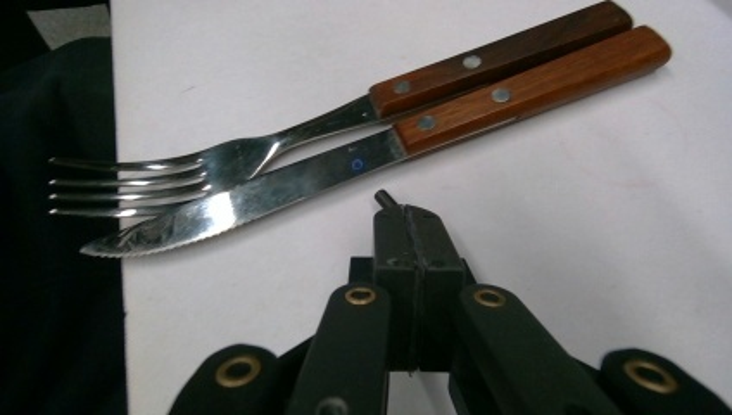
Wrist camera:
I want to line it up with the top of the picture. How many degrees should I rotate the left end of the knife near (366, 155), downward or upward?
Turn it 21° up.

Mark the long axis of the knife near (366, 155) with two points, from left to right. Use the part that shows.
(87, 262) and (668, 41)

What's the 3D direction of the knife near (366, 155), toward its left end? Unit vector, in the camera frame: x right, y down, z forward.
x=-0.93, y=0.36, z=-0.04

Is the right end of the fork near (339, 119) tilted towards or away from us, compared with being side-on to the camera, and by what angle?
4° away.

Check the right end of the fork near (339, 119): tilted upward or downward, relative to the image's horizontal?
Up.

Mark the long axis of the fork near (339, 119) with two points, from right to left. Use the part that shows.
(629, 11) and (58, 226)

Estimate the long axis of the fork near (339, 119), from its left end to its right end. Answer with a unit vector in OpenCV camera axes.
x=0.93, y=-0.36, z=0.02

